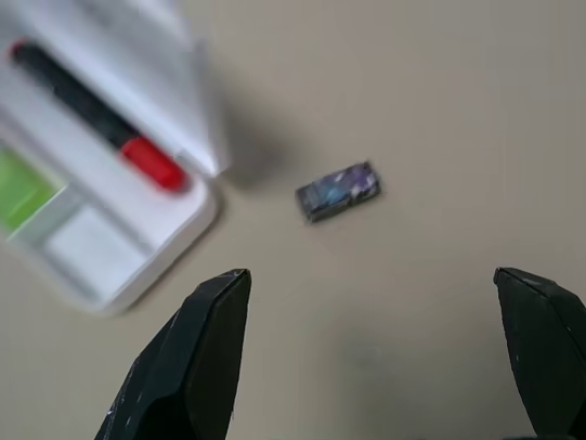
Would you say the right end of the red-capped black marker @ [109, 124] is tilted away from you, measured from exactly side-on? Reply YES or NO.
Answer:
NO
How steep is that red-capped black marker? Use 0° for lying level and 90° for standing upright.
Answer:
1 degree
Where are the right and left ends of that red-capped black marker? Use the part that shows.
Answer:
[182, 188] and [15, 43]
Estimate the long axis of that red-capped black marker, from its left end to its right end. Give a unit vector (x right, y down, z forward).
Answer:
(0.74, 0.61, -0.29)
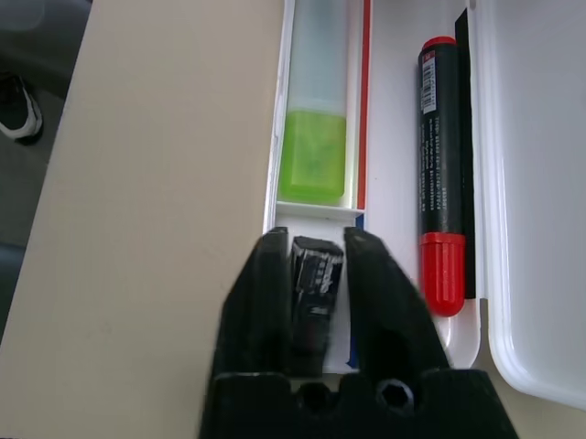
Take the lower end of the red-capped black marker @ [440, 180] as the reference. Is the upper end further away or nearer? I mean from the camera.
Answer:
further away
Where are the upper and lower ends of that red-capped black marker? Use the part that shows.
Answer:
[436, 37] and [443, 316]
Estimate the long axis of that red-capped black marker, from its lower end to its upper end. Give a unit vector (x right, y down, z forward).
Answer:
(0.06, -0.98, 0.20)
